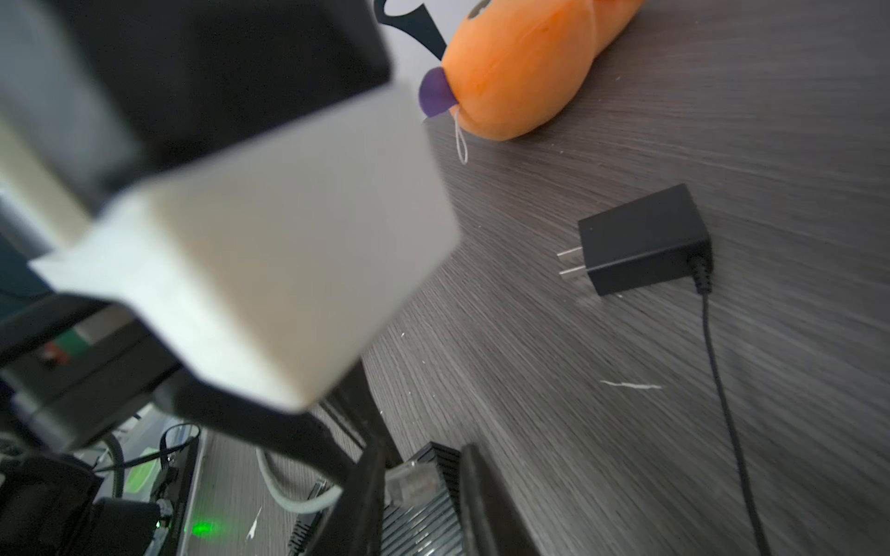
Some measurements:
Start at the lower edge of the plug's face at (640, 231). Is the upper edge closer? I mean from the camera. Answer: No.
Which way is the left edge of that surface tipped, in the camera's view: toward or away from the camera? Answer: Away.
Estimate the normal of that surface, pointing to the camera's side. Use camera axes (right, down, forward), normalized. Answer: (-0.56, -0.52, -0.65)
